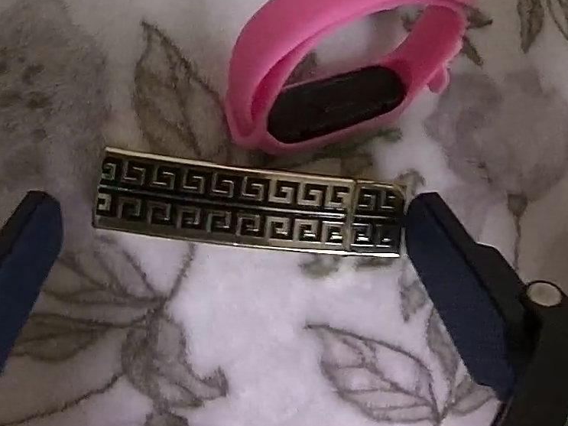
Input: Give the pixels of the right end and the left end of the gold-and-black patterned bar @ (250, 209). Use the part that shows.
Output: (403, 222) and (97, 186)
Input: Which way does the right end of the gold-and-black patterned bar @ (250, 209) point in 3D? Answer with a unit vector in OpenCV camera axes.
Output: [0.97, 0.11, 0.22]
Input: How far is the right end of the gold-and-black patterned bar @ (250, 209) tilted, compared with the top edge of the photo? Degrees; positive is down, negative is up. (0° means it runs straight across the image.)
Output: 7
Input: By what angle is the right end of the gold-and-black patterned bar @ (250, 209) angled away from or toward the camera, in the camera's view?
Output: Away by 10 deg
